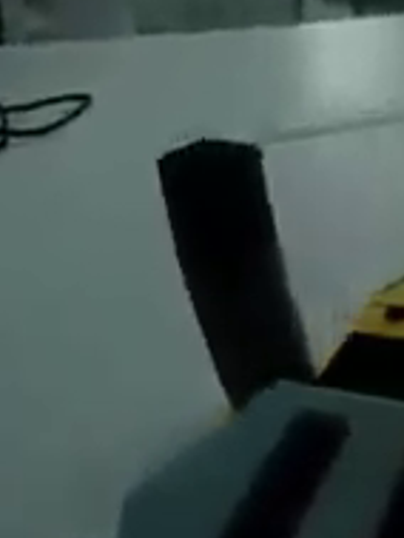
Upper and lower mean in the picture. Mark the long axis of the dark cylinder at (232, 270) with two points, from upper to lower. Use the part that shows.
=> (201, 140) and (277, 396)
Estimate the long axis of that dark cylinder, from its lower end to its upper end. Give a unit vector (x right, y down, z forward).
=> x=-0.23, y=-0.89, z=-0.39
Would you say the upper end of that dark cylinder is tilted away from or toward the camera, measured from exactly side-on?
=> Toward
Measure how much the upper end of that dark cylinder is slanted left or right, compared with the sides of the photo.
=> Left by 17 degrees
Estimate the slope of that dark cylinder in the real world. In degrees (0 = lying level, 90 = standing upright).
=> 86 degrees
